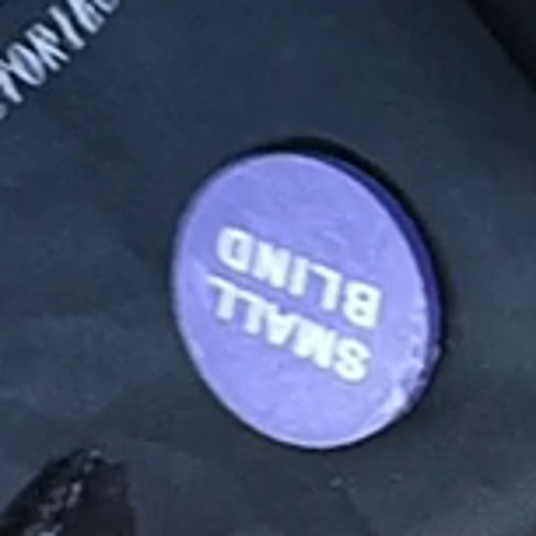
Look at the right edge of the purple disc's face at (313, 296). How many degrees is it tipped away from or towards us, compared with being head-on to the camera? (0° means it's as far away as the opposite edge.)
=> towards by 35°
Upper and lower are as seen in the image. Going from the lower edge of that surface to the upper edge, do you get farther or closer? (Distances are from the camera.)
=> closer
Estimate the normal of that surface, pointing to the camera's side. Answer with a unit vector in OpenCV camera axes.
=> [-0.59, 0.18, -0.78]
